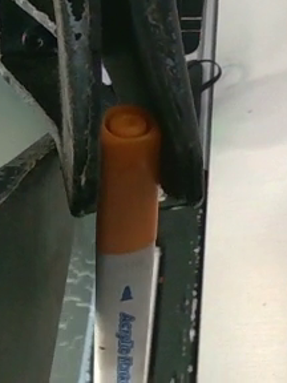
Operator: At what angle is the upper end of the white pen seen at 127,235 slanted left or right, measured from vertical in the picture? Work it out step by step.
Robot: Ends: upper 134,105; lower 119,382
Result: Right by 3°.
